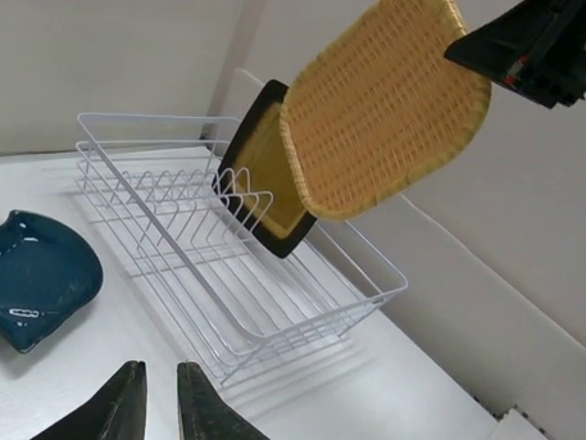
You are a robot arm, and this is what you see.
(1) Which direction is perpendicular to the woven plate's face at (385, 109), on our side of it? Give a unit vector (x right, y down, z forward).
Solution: x=-0.66, y=-0.15, z=-0.74
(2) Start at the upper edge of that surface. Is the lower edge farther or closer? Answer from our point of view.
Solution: closer
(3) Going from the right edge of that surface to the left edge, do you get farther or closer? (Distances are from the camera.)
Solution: farther
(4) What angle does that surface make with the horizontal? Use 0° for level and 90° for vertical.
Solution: 82°
